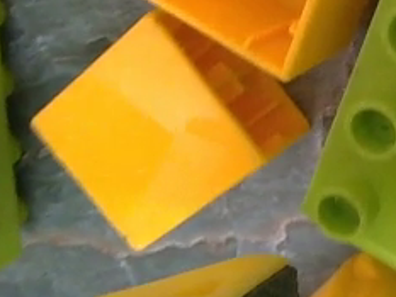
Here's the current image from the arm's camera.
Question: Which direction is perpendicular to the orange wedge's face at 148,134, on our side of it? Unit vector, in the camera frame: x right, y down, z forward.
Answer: x=-0.61, y=0.40, z=-0.69

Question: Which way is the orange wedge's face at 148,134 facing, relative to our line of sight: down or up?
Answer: down

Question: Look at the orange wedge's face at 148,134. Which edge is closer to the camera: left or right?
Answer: the right edge

